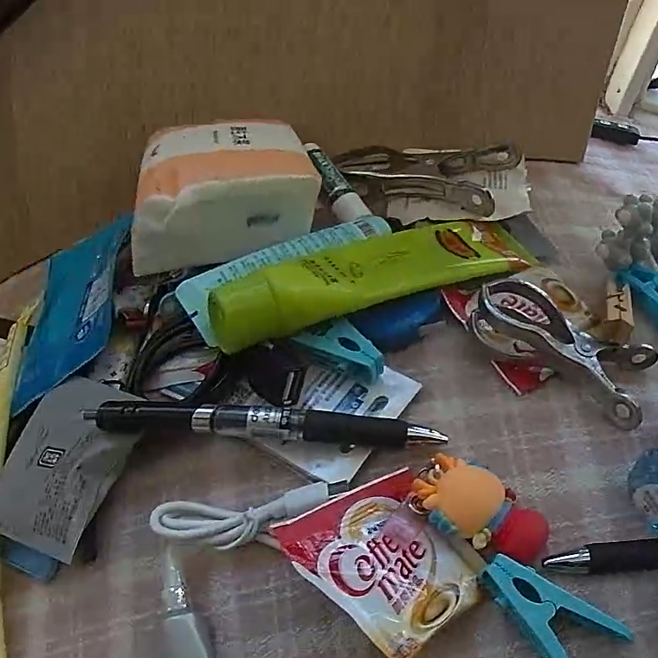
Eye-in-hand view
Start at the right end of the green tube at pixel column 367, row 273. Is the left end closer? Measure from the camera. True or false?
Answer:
True
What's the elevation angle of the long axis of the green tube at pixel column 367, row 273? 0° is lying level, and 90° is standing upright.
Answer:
14°
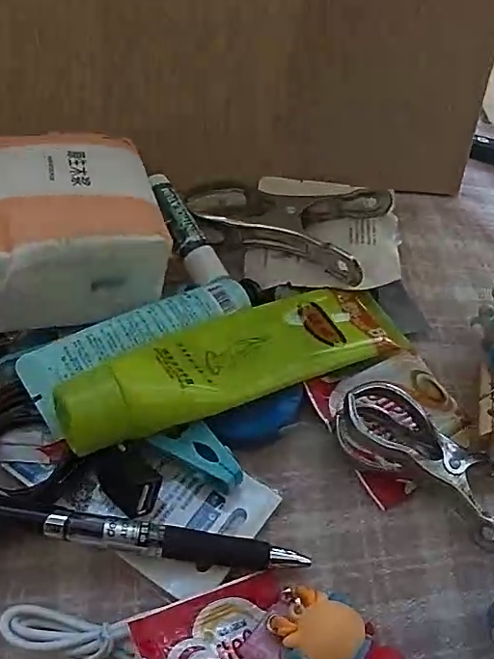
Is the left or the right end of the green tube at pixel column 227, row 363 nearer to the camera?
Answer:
Left
